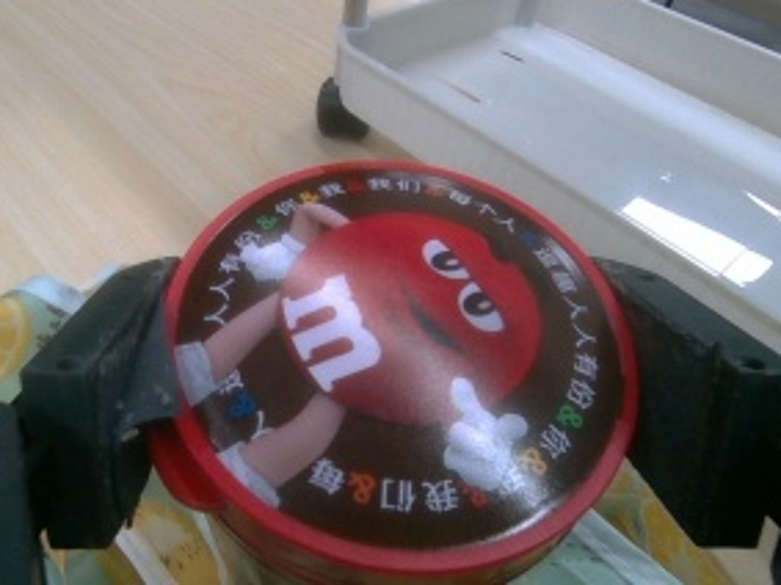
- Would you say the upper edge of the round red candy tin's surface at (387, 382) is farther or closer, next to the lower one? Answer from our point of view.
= Farther.
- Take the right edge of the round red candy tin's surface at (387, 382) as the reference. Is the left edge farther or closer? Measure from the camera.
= Closer.
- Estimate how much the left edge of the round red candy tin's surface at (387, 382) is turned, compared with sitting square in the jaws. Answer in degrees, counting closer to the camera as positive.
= 2
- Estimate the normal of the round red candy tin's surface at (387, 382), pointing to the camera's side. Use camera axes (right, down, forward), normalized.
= (0.14, -0.55, -0.82)
